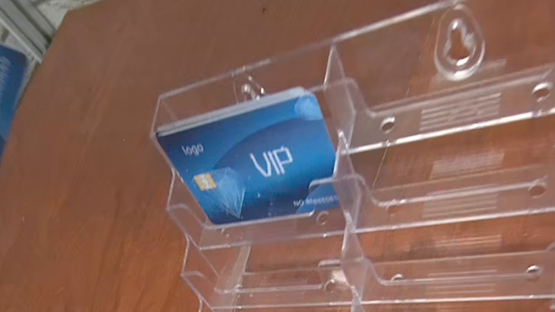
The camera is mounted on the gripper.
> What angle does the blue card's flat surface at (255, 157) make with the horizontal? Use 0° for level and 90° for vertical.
76 degrees
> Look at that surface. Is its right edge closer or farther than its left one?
Closer
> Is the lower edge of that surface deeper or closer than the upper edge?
Deeper
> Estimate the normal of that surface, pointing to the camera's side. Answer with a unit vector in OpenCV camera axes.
x=-0.17, y=0.54, z=-0.82
